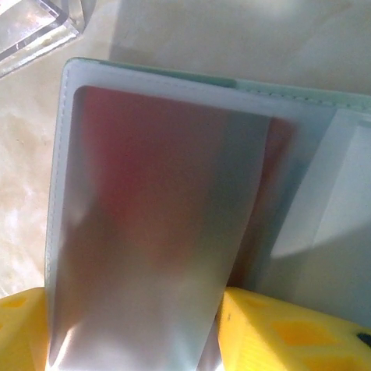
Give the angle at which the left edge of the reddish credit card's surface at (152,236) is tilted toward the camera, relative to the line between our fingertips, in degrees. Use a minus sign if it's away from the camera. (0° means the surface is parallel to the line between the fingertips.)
-5
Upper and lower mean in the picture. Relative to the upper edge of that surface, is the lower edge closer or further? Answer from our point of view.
further
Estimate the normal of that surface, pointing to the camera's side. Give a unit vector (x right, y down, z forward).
(0.08, 0.23, -0.97)
